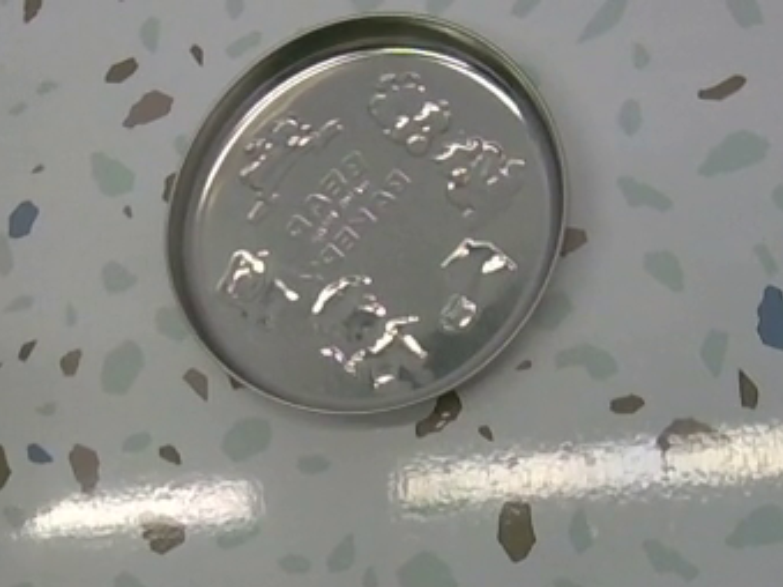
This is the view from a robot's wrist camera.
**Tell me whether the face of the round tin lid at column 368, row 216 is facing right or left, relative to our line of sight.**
left

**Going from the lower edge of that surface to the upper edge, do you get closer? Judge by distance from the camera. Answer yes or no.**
no

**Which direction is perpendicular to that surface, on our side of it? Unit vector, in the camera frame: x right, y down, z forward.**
x=-0.19, y=-0.30, z=-0.93

